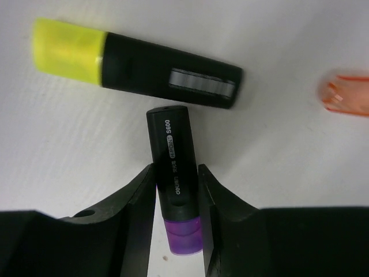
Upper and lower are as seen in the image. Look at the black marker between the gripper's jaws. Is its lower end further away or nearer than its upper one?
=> further away
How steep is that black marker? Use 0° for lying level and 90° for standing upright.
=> 17 deg
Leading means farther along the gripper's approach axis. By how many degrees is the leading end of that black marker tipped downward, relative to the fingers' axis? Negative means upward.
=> -49
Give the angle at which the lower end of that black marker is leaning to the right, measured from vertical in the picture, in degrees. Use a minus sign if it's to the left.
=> 8
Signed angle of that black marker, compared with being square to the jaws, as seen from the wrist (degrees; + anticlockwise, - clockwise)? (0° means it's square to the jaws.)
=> 9
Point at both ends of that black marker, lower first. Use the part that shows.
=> (187,254) and (165,107)
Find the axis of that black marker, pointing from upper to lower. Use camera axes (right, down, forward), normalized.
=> x=0.14, y=0.98, z=0.14
